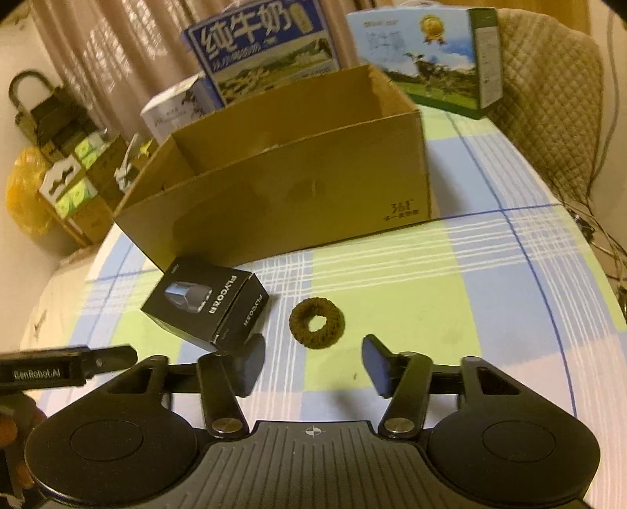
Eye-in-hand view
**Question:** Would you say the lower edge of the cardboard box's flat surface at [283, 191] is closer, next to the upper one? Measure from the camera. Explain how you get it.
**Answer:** Normal (right, down, forward): x=0.04, y=0.75, z=-0.66
Result: no

